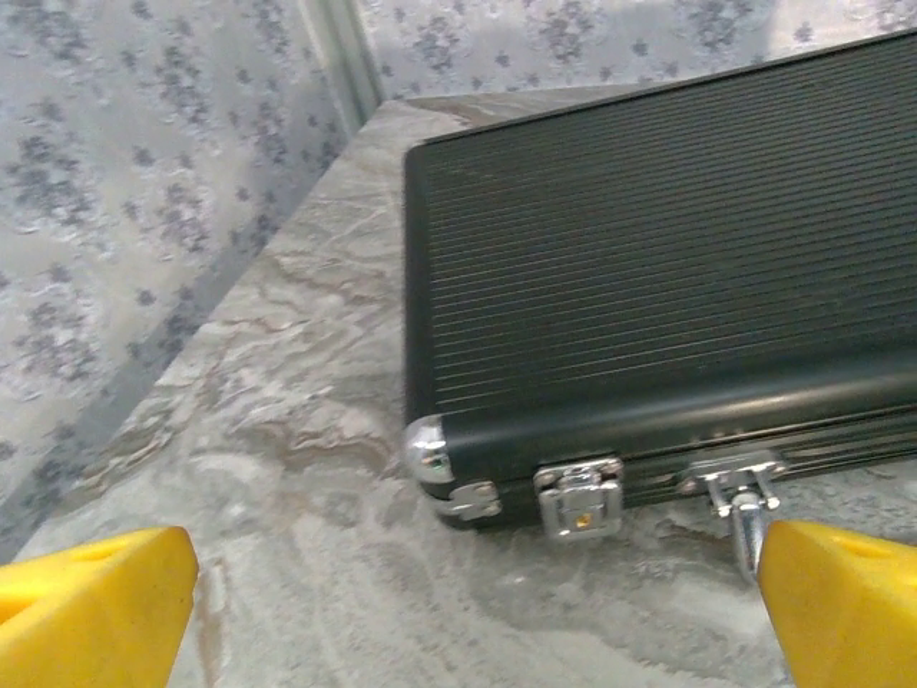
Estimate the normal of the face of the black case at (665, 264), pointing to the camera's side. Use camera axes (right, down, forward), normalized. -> (-0.21, -0.66, -0.72)
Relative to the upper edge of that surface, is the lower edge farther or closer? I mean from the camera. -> Closer
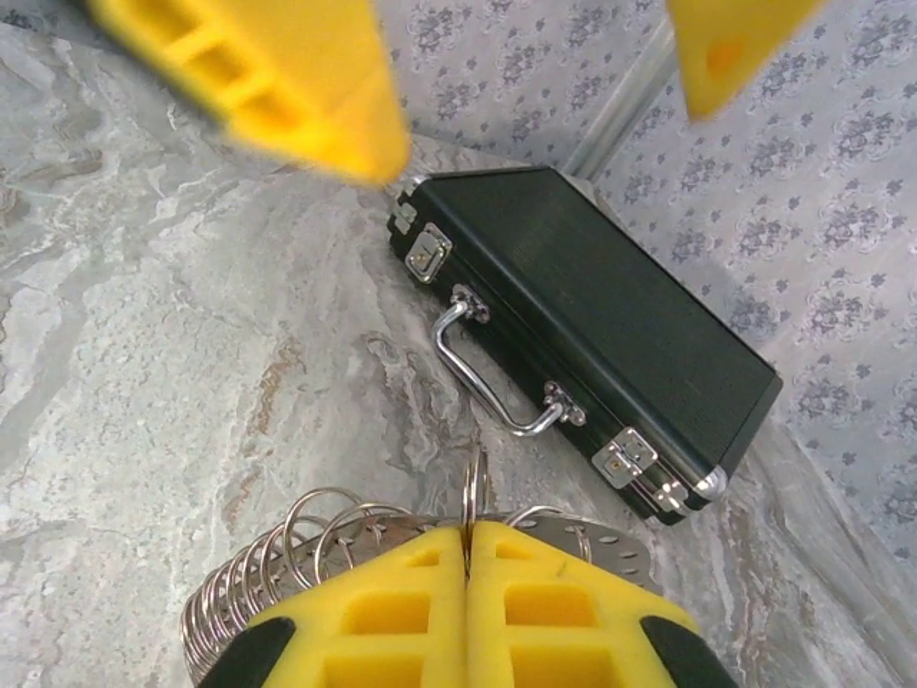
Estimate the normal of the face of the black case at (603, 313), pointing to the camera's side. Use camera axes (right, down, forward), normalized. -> (0.43, -0.65, -0.63)
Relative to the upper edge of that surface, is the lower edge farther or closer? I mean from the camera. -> Closer
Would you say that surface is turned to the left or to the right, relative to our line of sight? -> To the right
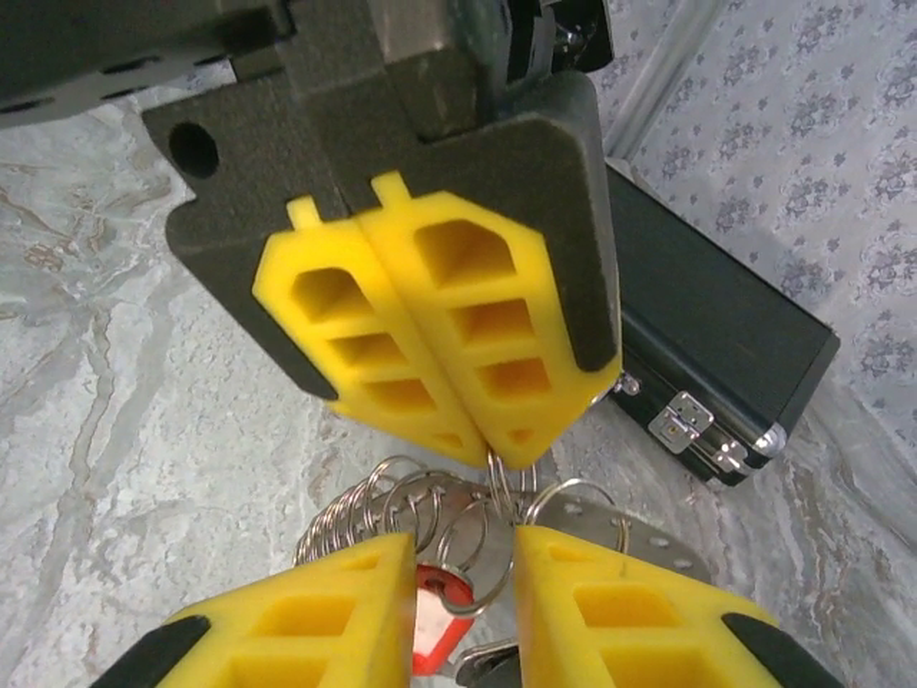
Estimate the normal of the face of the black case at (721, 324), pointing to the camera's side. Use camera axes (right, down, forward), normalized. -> (0.33, -0.68, -0.66)
